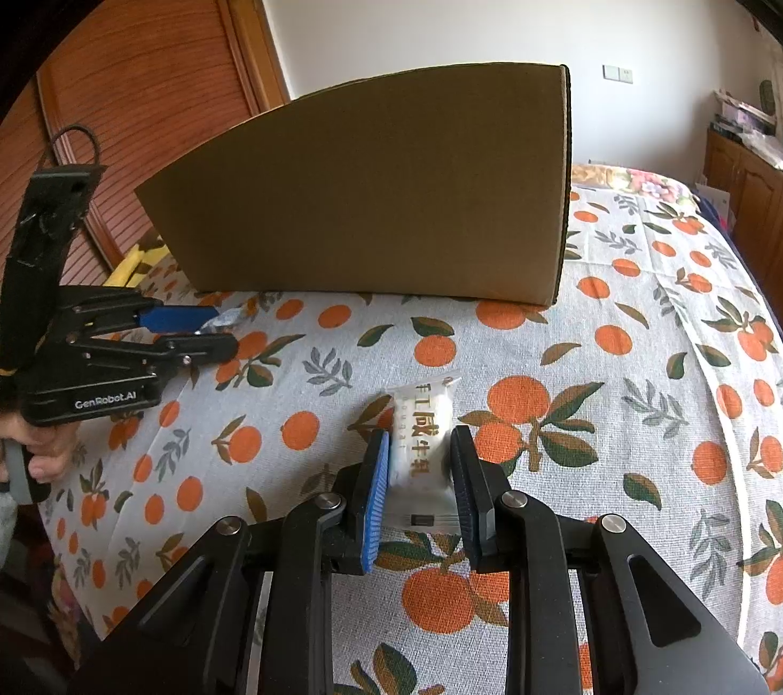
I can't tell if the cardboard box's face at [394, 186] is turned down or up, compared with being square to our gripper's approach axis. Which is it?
Down.
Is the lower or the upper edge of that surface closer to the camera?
The upper edge.
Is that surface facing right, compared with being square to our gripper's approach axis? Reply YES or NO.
NO
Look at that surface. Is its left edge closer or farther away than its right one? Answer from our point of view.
Farther away.
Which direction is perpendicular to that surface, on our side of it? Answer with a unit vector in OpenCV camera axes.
(-0.31, 0.77, -0.55)
